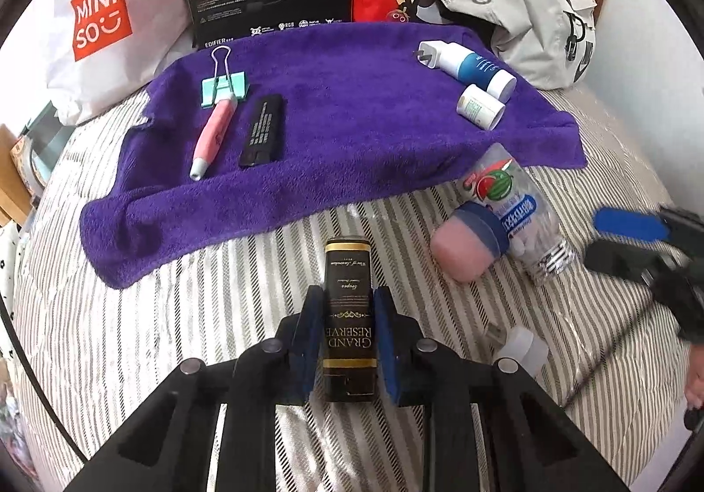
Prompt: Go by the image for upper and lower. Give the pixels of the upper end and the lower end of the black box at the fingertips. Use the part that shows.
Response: x=348, y=237 and x=352, y=402

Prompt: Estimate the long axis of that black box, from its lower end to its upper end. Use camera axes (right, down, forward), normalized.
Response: [-0.03, -0.91, 0.42]

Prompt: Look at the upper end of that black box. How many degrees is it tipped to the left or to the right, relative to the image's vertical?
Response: 1 deg left

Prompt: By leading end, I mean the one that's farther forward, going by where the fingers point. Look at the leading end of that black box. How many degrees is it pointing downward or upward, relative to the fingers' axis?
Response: 46 deg up

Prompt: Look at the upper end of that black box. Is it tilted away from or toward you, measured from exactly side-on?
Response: away

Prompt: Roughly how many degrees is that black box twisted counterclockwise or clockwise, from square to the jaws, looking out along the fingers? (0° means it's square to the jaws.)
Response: 2 deg CCW

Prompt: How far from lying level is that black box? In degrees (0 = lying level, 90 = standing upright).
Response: 0 deg

